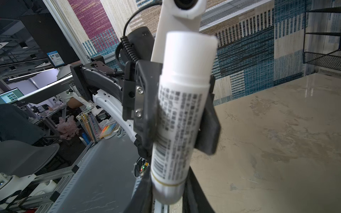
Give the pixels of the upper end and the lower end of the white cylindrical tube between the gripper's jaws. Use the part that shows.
194,32 and 165,204

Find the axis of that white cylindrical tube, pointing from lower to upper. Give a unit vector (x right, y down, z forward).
x=0.14, y=-0.94, z=-0.31

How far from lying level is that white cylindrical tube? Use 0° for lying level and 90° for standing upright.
60 degrees

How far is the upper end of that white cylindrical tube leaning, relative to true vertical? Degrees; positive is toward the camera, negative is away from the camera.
-3

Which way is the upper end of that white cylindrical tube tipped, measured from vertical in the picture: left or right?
right

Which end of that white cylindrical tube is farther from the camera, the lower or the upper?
lower

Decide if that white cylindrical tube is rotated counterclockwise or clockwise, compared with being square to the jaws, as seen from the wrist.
clockwise

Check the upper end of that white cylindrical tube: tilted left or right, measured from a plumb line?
right

